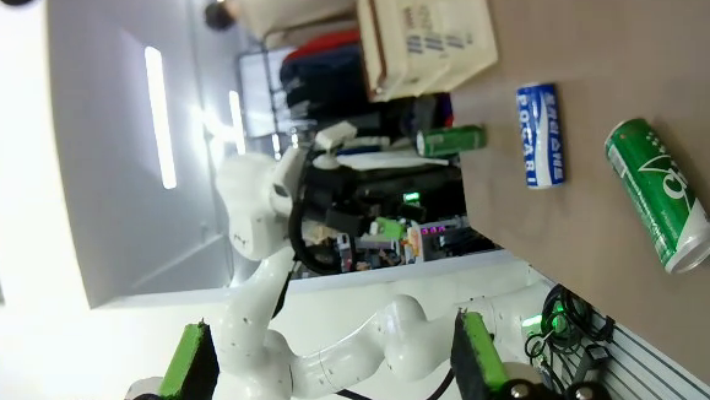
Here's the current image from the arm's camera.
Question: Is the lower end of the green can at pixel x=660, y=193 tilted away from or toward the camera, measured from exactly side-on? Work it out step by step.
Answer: Ends: lower x=694, y=266; upper x=621, y=122
Axis, upper to lower (right, down, forward): [0.06, 0.79, -0.61]
Result: toward

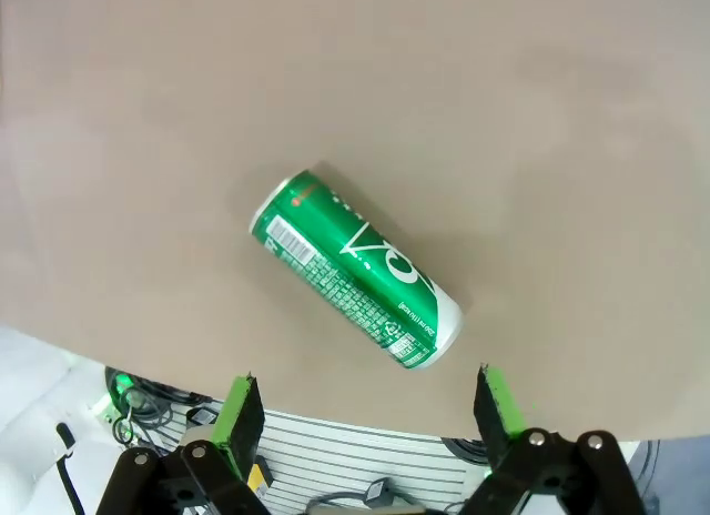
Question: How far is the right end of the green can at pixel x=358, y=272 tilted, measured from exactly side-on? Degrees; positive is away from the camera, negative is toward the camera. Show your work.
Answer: Ends: right x=444, y=352; left x=273, y=191
Axis, left to right (right, down, forward): [0.73, 0.69, 0.01]
Result: 3

